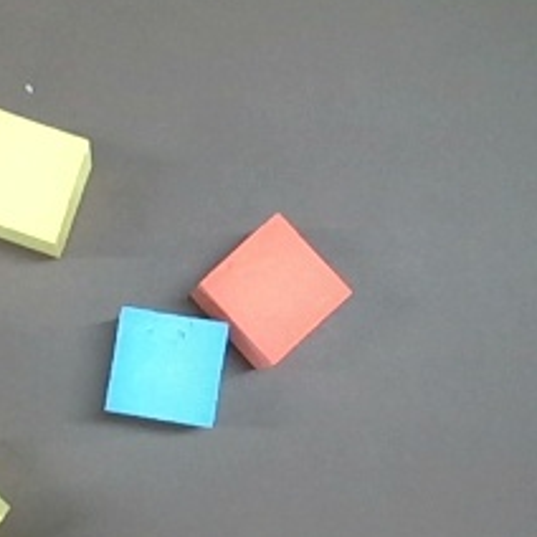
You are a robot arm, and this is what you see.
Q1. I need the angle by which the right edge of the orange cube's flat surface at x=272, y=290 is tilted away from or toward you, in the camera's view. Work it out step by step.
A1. Normal (right, down, forward): [0.15, -0.13, -0.98]
Result: Away from me by 9°

